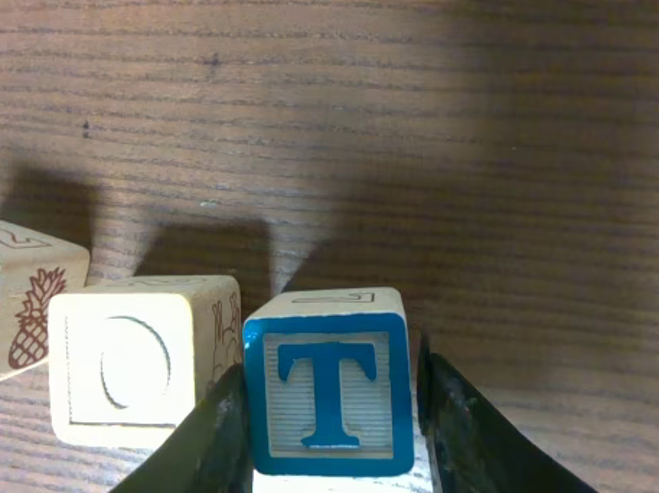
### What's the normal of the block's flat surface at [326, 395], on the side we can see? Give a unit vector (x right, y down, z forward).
[-0.05, 0.00, -1.00]

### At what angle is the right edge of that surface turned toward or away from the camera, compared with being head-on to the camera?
3° toward

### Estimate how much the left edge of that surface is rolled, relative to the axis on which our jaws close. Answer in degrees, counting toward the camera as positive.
-3

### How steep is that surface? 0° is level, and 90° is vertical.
5°

